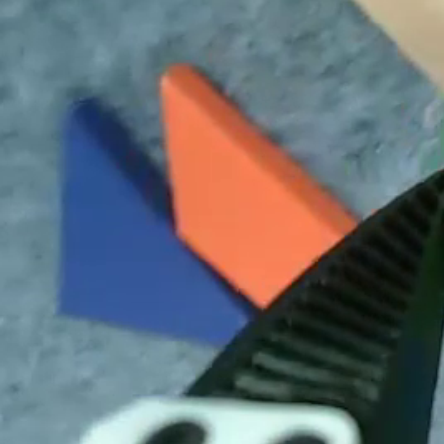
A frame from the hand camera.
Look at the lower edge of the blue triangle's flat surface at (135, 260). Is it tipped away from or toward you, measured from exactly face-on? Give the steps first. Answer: Normal (right, down, forward): x=-0.36, y=0.46, z=-0.81
Result: Away
